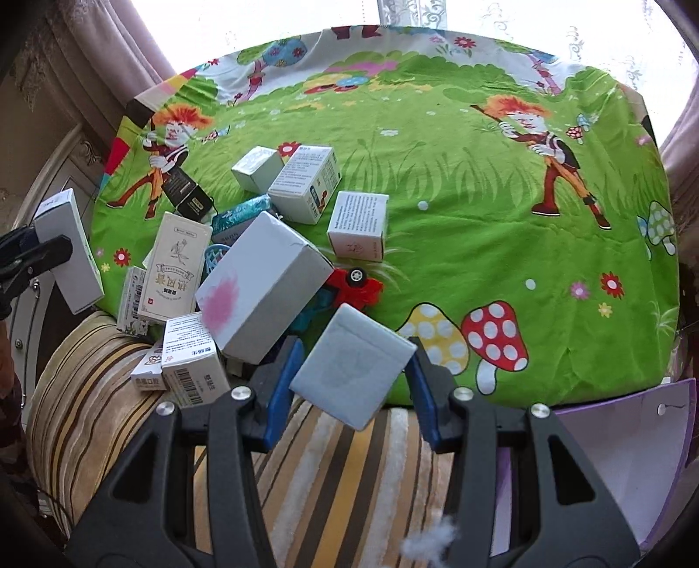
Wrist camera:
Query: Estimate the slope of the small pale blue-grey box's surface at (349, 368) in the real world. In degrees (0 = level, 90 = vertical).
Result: 16°
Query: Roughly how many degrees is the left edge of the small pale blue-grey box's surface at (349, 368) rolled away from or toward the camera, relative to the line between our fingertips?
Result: 0°
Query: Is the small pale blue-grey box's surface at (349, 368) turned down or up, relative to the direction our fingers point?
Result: Up
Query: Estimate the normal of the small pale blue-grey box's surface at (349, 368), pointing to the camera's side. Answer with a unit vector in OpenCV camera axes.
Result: x=-0.01, y=-0.17, z=-0.98
